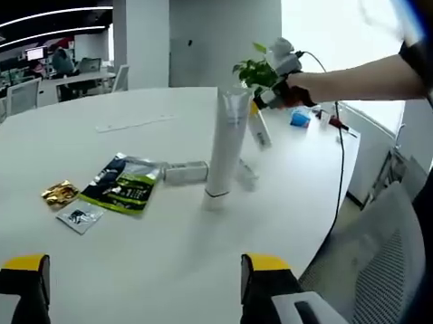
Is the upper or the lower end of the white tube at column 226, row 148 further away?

The lower end.

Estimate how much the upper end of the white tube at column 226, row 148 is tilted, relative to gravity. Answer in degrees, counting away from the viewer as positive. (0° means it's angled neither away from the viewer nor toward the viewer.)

1

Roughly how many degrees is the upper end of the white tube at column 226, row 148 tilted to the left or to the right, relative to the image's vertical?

11° to the right.

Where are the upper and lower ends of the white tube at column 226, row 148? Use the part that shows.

column 236, row 86 and column 212, row 210

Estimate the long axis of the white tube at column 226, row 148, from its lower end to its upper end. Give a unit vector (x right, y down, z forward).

(0.18, -0.86, -0.48)

